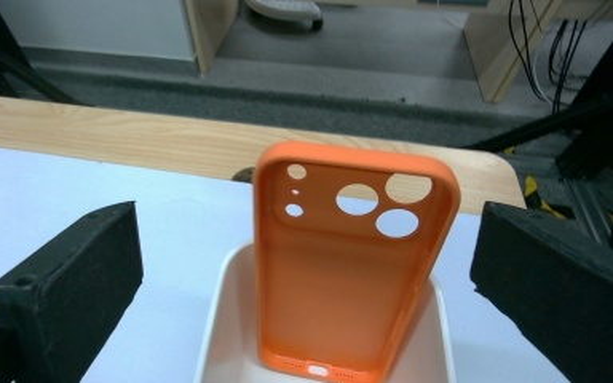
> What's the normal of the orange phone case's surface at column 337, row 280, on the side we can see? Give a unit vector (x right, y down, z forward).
[-0.13, 0.58, -0.81]
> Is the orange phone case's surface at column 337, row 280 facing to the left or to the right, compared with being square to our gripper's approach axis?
to the left
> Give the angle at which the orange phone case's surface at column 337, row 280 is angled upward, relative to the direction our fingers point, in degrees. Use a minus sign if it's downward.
-19
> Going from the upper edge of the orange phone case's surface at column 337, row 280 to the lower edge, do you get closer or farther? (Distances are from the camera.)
farther
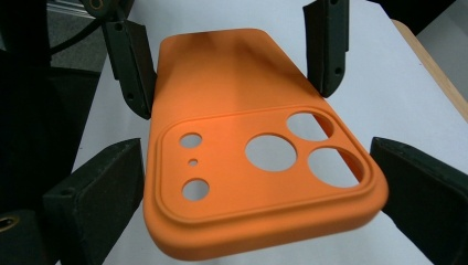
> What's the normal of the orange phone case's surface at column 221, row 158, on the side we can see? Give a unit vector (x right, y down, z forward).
[-0.01, -0.74, -0.67]
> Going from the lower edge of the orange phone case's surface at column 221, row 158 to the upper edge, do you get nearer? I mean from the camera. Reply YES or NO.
NO
